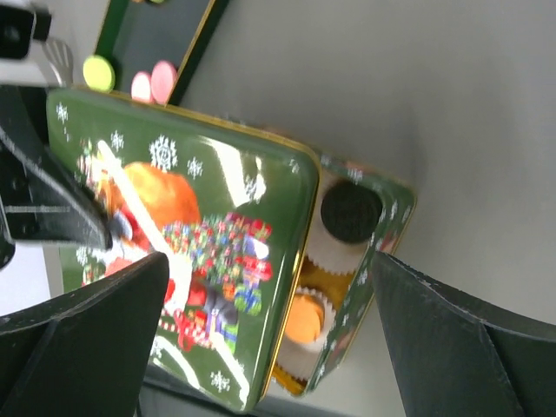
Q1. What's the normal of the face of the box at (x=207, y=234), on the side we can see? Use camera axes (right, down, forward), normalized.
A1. (-0.41, 0.26, -0.87)

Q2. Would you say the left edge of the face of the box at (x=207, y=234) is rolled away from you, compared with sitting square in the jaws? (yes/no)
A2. Yes.

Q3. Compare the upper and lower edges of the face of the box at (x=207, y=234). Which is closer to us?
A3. Upper.

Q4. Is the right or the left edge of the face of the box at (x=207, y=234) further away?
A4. Left.

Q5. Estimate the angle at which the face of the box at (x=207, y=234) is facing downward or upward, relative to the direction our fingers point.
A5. 33° up.

